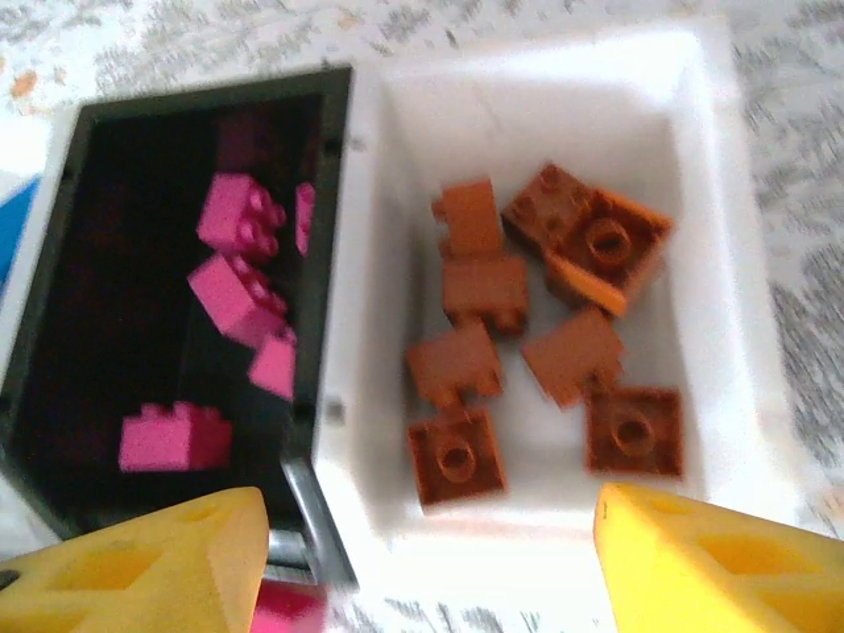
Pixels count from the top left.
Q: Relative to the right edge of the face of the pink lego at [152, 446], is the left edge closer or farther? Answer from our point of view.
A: Farther.
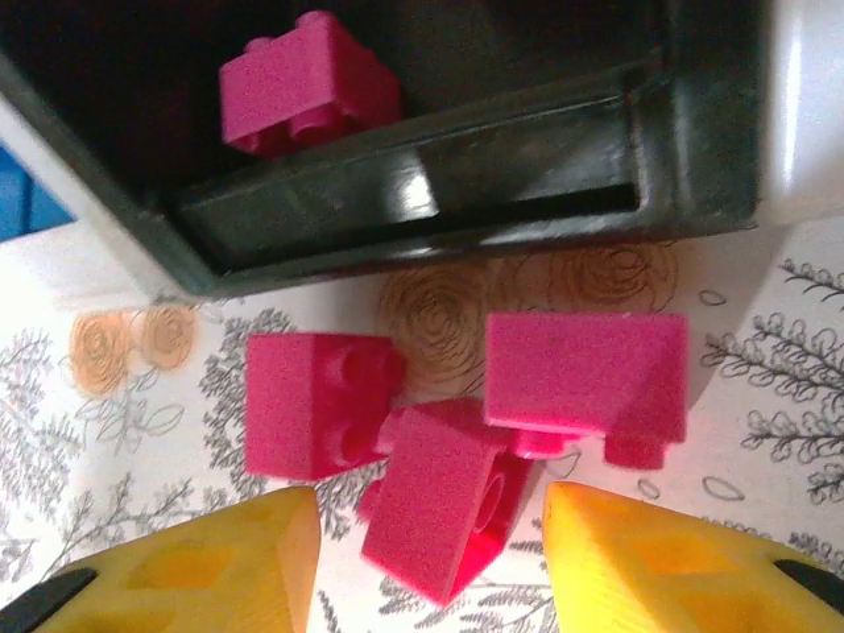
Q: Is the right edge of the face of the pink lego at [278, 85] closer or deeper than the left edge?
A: Closer.
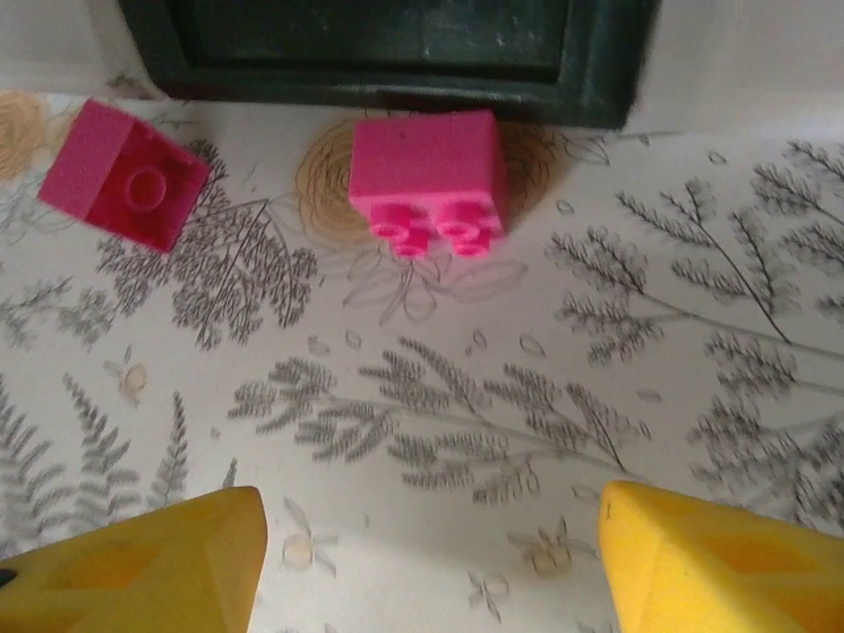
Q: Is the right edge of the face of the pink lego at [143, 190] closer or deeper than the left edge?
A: Deeper.
